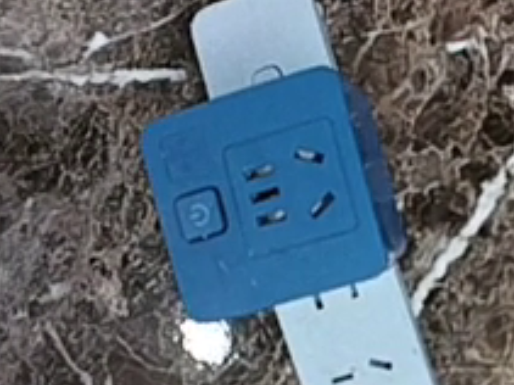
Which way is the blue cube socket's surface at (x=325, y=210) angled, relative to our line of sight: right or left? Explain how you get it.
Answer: Normal (right, down, forward): x=-0.25, y=0.02, z=-0.97
Result: Left
